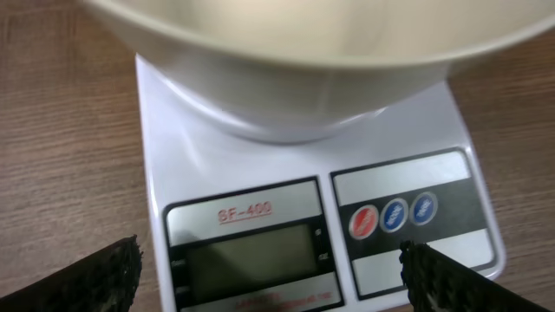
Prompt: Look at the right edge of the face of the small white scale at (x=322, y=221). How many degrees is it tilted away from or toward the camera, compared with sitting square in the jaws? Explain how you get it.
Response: Normal (right, down, forward): [0.08, -0.19, -0.98]
Line between the fingertips: [1.00, 0.01, 0.00]
Result: away from the camera by 4°

